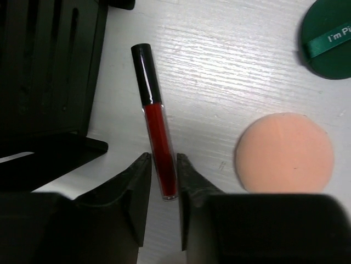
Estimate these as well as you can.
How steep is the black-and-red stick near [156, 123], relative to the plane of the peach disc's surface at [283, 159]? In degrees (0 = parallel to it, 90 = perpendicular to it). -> 0 deg
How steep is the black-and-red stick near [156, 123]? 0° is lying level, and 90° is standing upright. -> 1 deg
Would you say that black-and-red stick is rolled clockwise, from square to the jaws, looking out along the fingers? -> No
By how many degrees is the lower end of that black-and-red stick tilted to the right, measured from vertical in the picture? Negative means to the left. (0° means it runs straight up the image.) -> 11
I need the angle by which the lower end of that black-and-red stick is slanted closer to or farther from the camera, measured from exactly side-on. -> 2 deg farther from the camera
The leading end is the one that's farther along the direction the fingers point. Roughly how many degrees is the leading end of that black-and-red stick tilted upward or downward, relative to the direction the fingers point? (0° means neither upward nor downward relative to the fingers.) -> 45 deg upward
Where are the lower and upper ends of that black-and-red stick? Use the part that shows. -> [171, 200] and [139, 43]
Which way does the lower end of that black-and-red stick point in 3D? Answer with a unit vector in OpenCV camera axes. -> (0.19, 0.98, 0.08)
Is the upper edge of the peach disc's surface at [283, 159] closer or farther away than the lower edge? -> Closer
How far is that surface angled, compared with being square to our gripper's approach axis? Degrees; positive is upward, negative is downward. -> 44
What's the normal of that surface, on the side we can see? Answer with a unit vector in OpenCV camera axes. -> (-0.08, 0.11, -0.99)
